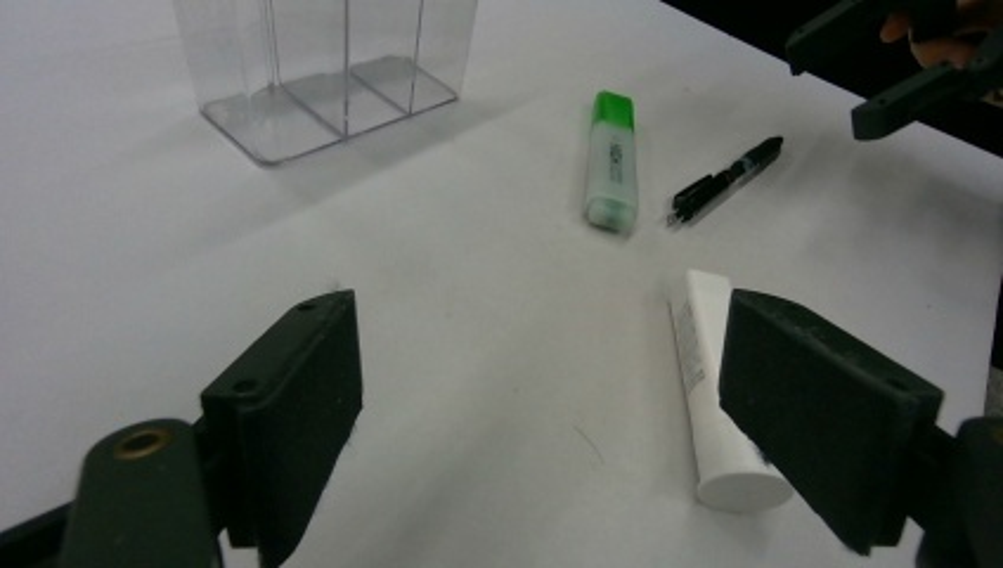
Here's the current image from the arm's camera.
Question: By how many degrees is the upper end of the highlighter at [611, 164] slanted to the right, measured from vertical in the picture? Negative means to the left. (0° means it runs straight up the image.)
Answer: -1

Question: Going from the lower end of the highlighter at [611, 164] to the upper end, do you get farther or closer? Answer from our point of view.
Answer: Farther

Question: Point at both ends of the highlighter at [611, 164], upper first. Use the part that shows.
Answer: [610, 90] and [613, 233]

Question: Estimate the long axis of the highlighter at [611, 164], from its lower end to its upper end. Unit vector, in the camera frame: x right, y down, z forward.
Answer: [0.14, -0.71, 0.69]

